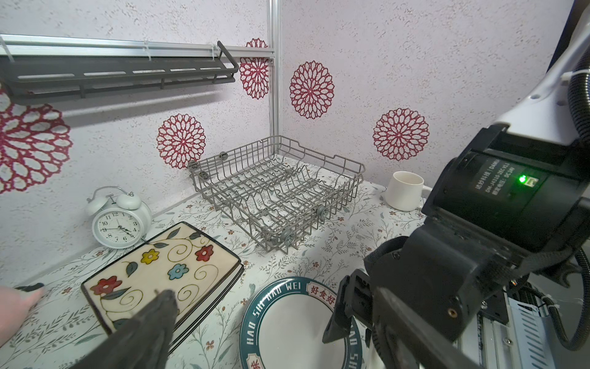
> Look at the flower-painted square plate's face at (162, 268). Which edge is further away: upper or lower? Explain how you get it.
Normal (right, down, forward): x=0.04, y=-0.86, z=-0.50
Result: Upper.
